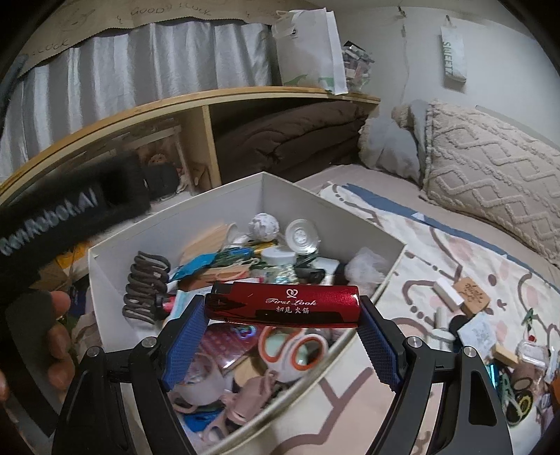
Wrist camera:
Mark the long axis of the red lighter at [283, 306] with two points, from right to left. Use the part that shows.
[361, 308] and [205, 299]
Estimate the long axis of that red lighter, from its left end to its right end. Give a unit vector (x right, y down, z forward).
(1.00, 0.04, -0.08)
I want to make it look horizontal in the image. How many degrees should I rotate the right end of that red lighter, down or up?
turn it 3° up
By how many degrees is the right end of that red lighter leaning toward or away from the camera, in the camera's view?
3° toward the camera
